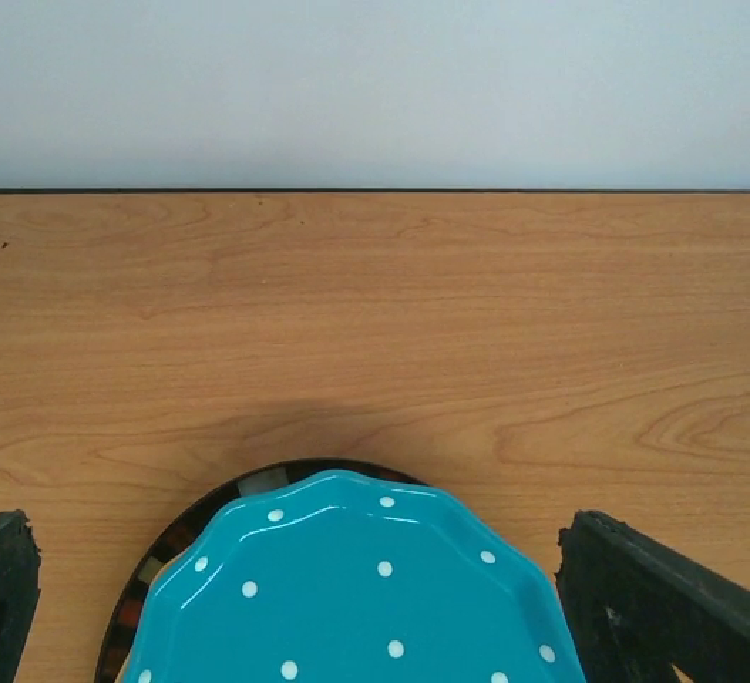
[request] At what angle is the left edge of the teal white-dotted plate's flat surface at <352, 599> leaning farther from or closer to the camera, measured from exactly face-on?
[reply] 3 degrees closer
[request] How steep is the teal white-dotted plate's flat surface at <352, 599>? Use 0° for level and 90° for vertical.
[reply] 4 degrees
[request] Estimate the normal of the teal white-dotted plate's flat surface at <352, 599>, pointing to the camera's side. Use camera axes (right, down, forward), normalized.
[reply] x=0.09, y=-0.43, z=-0.90
